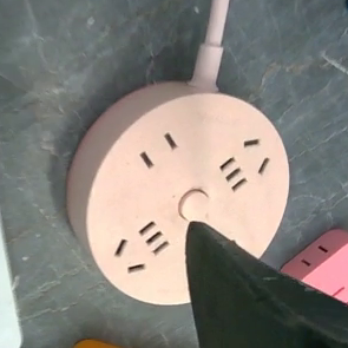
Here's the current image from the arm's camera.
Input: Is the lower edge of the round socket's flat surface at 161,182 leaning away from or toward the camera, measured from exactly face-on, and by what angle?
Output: 21 degrees away.
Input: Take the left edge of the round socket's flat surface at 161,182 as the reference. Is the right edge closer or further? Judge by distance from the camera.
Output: Further.
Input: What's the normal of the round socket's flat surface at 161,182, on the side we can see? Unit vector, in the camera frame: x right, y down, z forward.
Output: x=0.45, y=0.31, z=-0.84
